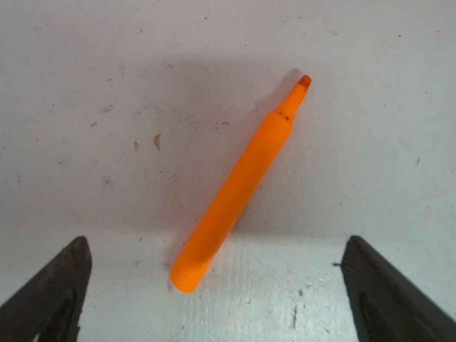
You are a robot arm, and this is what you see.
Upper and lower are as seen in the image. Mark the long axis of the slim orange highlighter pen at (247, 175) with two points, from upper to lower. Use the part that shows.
(309, 76) and (177, 287)
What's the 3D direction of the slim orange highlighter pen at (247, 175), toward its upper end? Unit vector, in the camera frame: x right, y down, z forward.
x=0.57, y=-0.82, z=-0.10
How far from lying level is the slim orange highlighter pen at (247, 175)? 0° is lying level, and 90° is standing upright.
0 deg
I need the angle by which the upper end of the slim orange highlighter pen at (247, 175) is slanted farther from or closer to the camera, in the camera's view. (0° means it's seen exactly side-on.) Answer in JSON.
{"direction": "closer", "degrees": 5}
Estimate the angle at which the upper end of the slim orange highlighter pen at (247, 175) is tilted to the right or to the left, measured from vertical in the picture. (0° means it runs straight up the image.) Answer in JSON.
{"direction": "right", "degrees": 32}
